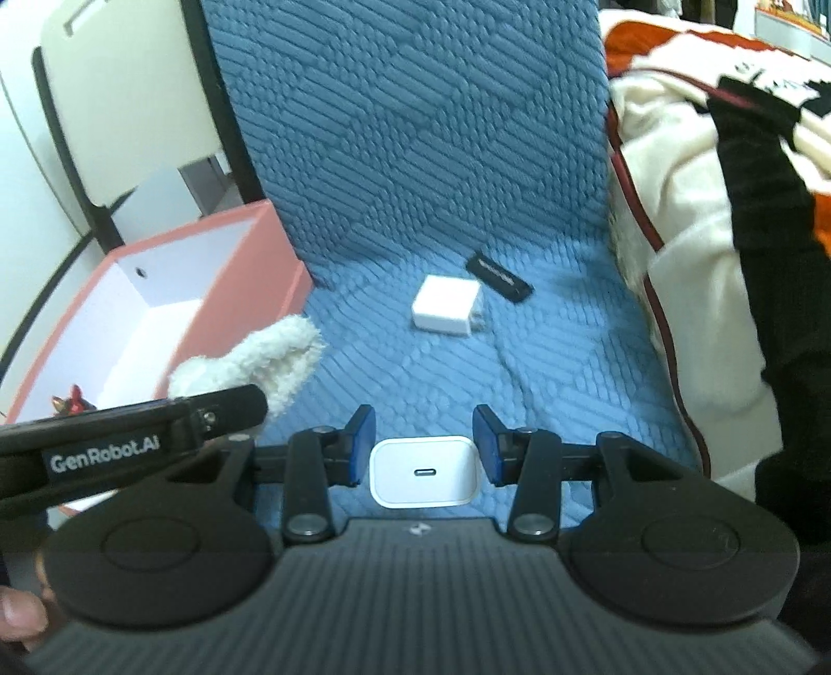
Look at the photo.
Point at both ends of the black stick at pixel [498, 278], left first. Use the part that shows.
[468, 257] and [528, 299]

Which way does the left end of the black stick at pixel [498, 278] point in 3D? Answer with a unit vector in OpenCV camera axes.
(-0.55, -0.56, 0.62)

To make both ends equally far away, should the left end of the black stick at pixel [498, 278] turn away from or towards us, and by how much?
turn it 35 degrees towards us

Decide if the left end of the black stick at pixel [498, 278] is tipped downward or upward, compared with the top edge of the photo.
upward

